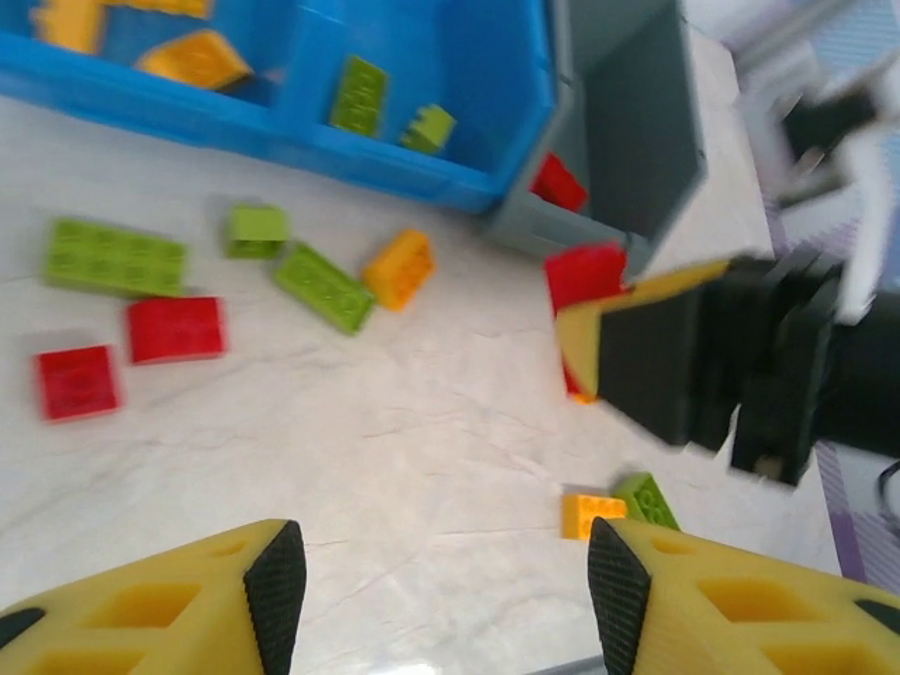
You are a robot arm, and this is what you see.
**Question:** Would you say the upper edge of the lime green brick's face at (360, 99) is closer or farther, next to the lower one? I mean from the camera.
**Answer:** farther

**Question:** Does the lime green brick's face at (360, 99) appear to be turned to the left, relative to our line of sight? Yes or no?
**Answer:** no

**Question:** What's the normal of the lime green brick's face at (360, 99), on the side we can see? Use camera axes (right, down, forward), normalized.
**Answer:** x=0.55, y=-0.23, z=-0.80

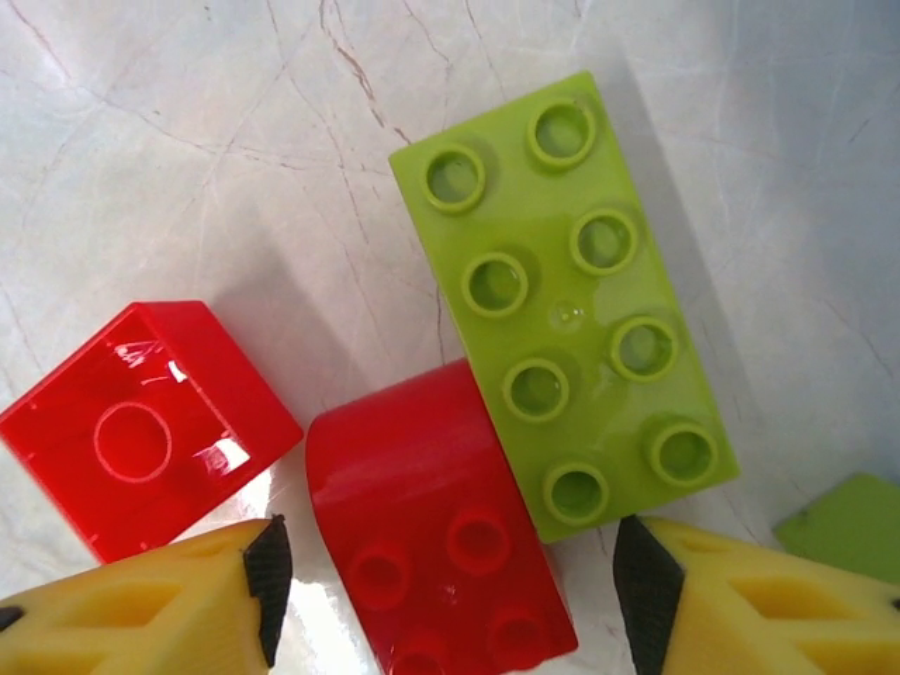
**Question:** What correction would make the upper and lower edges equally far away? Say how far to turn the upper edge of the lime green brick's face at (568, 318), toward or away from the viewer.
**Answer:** turn it away from the viewer by 4°

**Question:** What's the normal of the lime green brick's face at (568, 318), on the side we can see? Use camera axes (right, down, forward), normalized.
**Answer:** x=-0.07, y=0.11, z=-0.99

